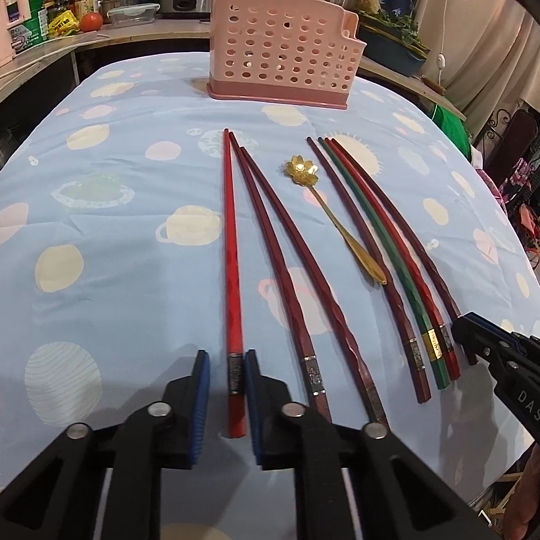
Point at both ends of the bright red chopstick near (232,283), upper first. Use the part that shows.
(226,129) and (237,437)
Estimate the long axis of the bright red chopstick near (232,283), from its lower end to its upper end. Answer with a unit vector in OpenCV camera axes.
x=-0.10, y=-0.86, z=0.50
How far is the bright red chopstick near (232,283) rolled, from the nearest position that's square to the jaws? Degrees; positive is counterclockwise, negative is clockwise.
2
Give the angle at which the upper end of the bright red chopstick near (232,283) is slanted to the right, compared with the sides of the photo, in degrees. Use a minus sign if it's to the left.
-2
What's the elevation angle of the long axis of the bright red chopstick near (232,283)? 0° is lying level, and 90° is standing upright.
0°
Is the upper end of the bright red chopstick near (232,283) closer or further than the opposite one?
further
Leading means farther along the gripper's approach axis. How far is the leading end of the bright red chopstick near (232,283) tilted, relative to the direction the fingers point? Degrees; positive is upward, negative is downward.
47
